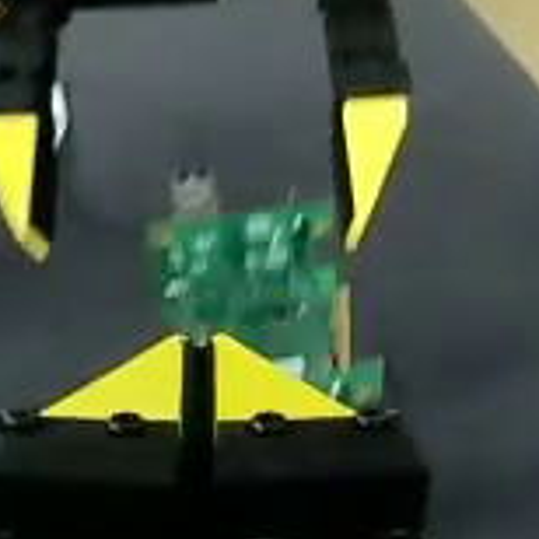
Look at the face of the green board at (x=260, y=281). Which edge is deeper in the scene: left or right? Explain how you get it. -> Normal (right, down, forward): (0.12, 0.66, -0.74)
Result: Right
